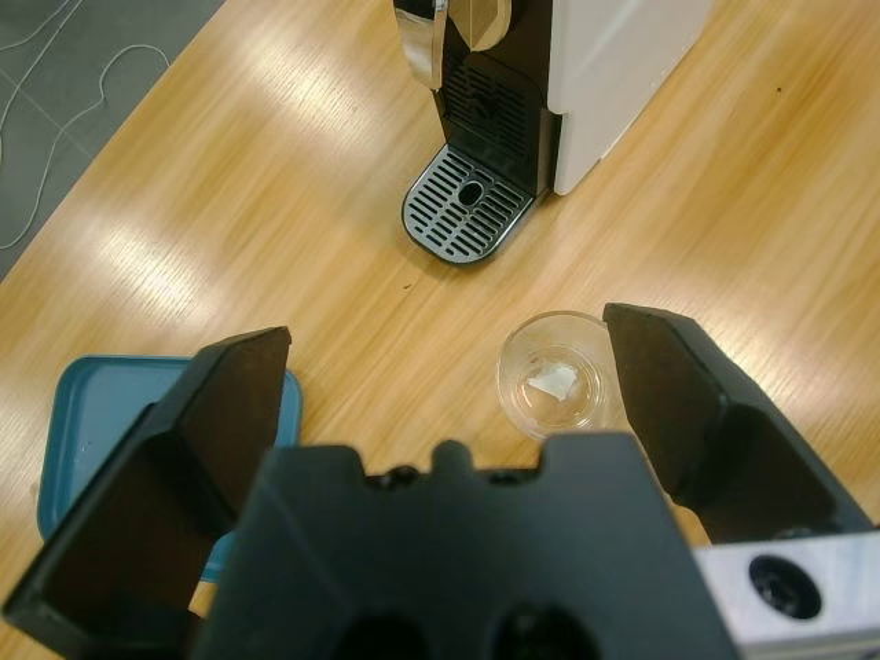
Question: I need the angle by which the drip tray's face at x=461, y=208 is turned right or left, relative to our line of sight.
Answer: Left by 10 degrees

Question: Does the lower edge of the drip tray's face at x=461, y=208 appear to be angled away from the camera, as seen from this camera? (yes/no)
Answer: No

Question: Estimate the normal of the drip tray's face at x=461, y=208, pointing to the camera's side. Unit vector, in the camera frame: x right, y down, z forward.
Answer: x=-0.20, y=-0.20, z=-0.96

